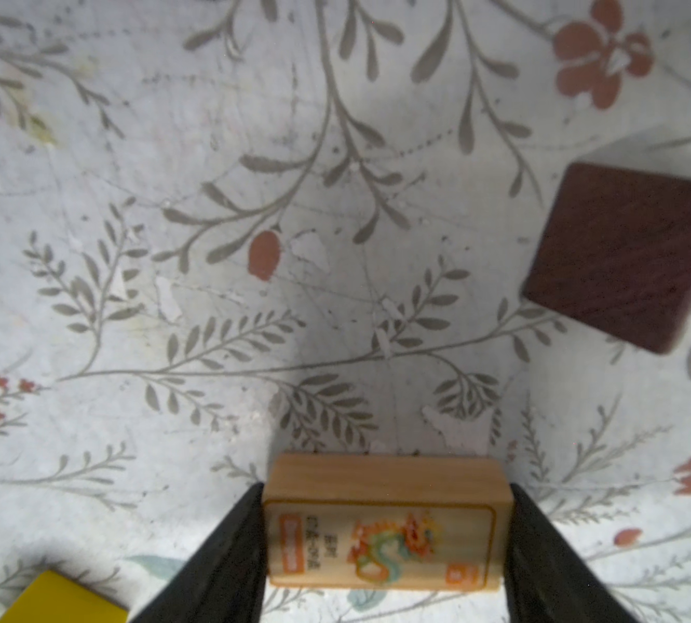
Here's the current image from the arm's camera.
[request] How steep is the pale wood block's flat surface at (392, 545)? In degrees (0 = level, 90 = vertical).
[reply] 3°
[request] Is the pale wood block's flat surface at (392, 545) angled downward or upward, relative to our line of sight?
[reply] downward
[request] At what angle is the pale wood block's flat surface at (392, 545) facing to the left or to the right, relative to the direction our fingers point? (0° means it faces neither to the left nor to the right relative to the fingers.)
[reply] 0°
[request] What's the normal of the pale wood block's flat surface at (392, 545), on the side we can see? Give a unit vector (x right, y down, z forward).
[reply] (-0.12, 0.26, -0.96)
